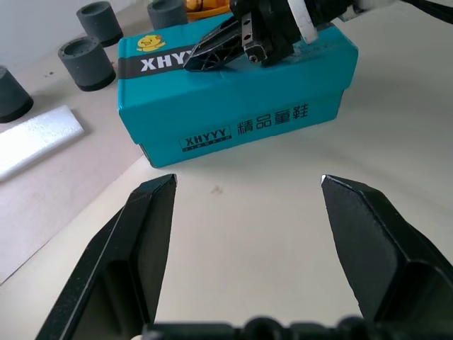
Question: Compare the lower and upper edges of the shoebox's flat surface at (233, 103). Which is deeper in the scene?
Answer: the lower edge

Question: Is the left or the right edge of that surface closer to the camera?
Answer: the left edge

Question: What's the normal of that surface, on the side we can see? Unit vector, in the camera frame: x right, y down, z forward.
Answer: (0.24, 0.76, -0.61)

